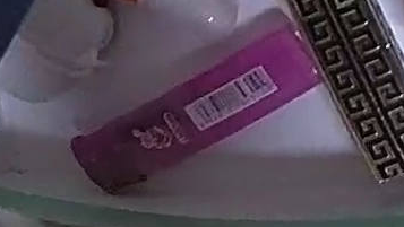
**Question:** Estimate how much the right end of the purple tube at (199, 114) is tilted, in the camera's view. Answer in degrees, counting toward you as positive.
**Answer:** 24

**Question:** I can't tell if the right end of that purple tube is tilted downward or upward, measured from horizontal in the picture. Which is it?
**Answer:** Upward.

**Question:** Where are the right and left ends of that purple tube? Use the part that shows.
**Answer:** (309, 47) and (86, 173)

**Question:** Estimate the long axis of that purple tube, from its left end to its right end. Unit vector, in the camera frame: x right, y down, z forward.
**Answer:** [0.77, -0.49, -0.40]

